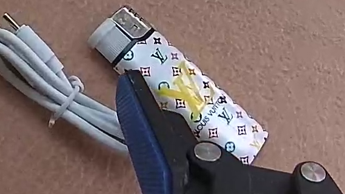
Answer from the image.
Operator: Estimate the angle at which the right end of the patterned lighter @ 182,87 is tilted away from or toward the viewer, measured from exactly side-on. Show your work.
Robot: Ends: right 259,153; left 103,20
Axis, left to right (right, down, forward): x=0.76, y=0.65, z=0.09
Result: 6 degrees away
